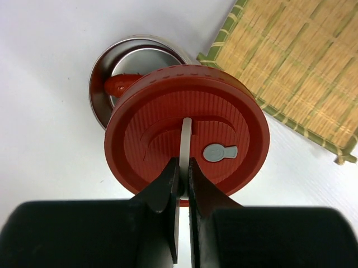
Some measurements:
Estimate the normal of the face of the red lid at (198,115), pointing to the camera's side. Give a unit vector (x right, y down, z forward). (-0.01, 0.51, -0.86)
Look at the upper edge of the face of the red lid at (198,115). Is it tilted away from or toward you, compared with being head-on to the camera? Toward me.
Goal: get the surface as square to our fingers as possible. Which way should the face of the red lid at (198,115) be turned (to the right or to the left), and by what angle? Turn it 1 deg to the left.
